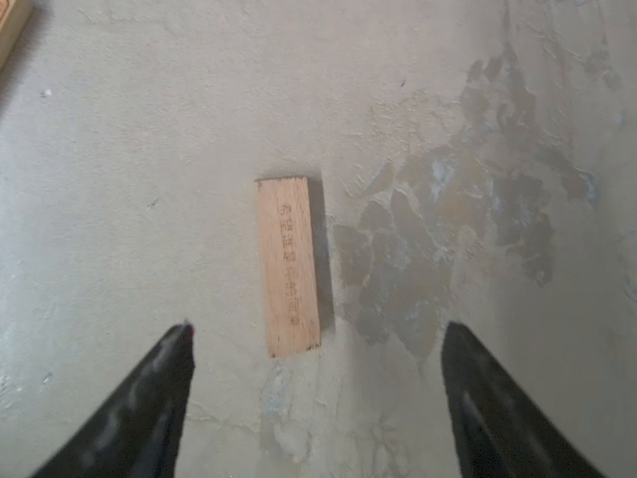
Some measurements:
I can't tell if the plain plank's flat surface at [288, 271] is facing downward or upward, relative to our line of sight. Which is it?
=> downward
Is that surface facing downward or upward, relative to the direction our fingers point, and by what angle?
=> upward by 31 degrees
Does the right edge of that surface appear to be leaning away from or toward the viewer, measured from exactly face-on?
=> away from the viewer
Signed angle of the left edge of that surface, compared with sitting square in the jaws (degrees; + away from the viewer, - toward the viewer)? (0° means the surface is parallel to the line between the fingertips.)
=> -13
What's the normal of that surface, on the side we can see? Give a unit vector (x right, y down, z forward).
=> [0.24, 0.16, -0.96]
